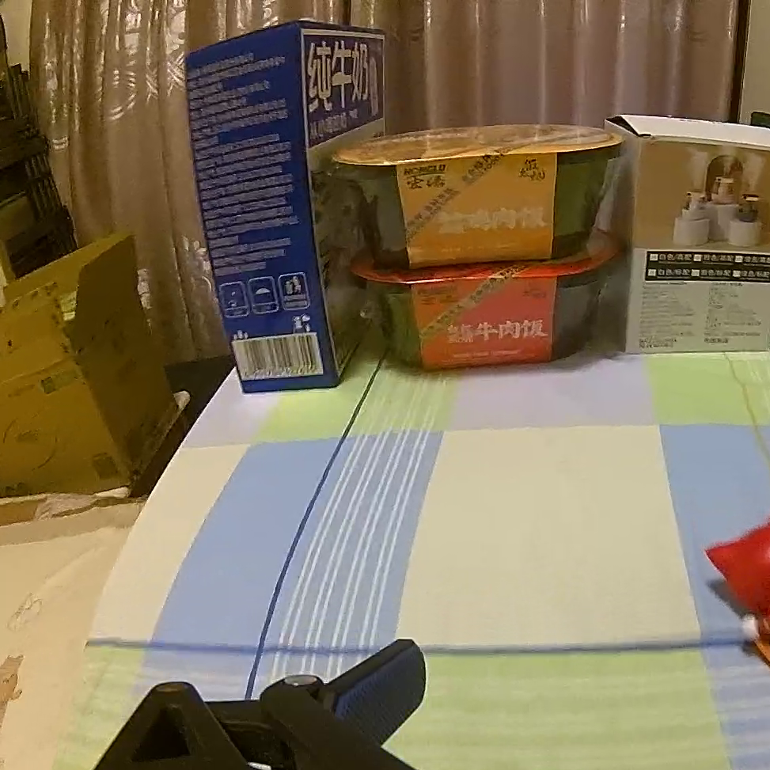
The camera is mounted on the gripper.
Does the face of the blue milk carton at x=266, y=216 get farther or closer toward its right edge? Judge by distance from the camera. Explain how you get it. Normal (right, down, forward): x=-0.20, y=0.52, z=-0.83
Result: Closer
